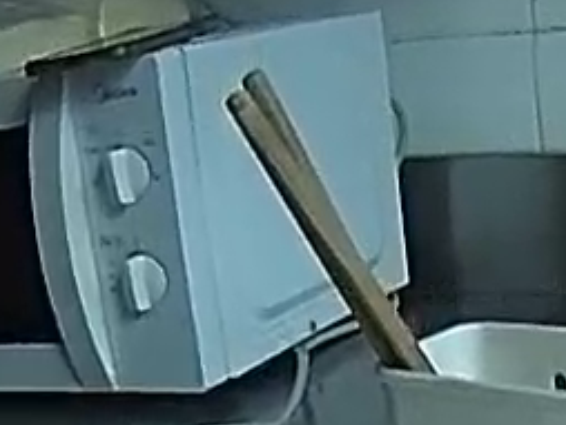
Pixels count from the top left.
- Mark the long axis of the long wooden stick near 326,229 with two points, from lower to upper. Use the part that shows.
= 414,380 and 236,80
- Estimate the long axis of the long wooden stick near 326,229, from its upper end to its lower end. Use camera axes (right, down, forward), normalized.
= [0.50, 0.85, 0.15]
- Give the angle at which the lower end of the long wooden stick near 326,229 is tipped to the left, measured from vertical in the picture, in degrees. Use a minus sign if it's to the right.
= -31
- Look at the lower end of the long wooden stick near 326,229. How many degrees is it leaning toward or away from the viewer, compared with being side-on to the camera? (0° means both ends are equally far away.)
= 10° away from the viewer.
